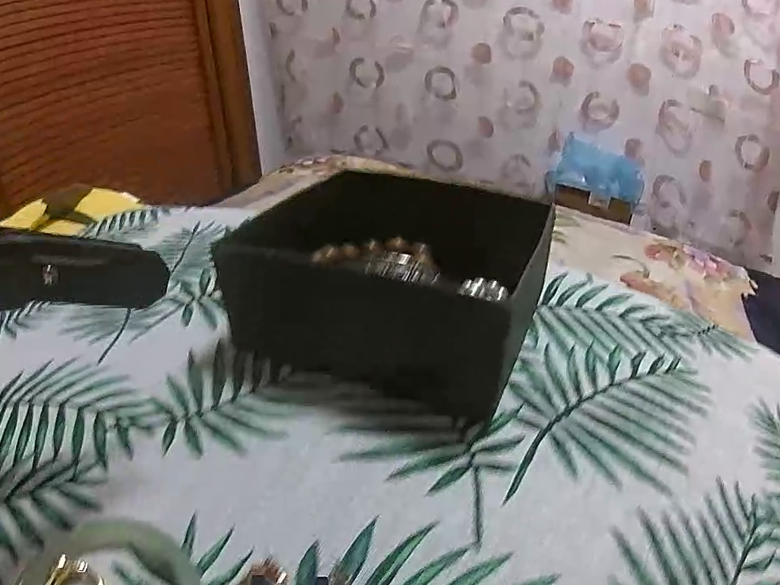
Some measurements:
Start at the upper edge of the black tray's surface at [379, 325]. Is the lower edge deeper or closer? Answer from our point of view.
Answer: deeper
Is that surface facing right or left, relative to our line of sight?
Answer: left
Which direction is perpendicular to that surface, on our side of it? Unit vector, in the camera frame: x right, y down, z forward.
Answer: [-0.42, 0.47, -0.78]
